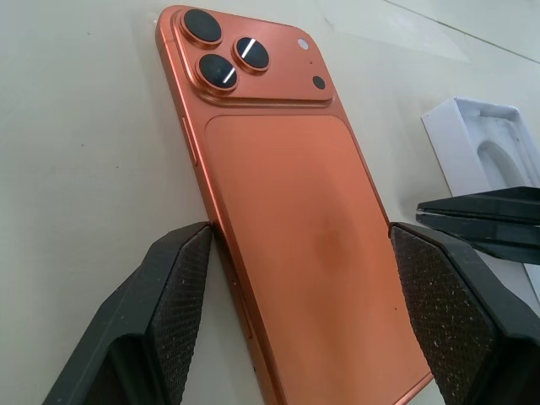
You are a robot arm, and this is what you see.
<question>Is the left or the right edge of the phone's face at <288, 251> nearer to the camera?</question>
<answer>Left</answer>
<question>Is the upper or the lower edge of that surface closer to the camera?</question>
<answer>Lower</answer>
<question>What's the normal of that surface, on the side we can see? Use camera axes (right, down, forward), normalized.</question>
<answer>[0.53, -0.33, -0.78]</answer>
